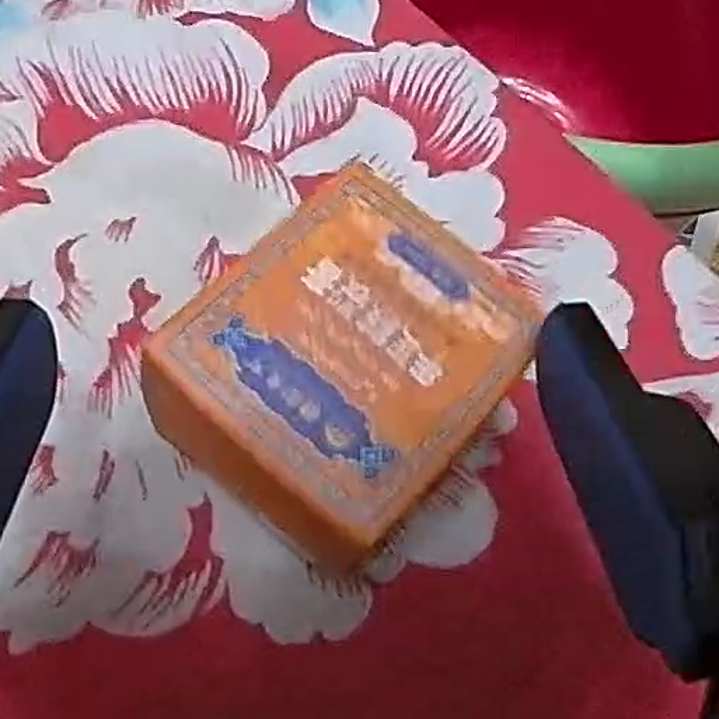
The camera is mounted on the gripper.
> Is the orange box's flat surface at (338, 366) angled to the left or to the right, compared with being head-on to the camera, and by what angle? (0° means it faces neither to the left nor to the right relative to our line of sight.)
7° right
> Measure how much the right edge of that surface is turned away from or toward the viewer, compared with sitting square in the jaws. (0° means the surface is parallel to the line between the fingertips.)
4° away
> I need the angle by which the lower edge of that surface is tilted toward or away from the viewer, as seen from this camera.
15° toward
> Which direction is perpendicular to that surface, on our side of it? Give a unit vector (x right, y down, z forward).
x=0.14, y=-0.27, z=-0.95
